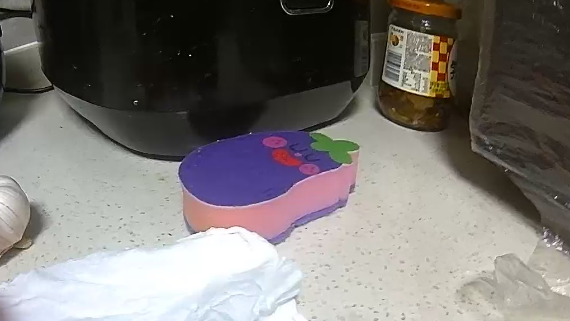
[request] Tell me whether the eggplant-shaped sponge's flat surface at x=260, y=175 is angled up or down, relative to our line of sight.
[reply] Up.
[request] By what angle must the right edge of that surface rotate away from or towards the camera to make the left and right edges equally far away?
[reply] Turn it towards the camera by 1°.
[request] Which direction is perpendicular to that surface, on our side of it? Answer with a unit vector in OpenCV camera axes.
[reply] (0.04, -0.87, -0.49)
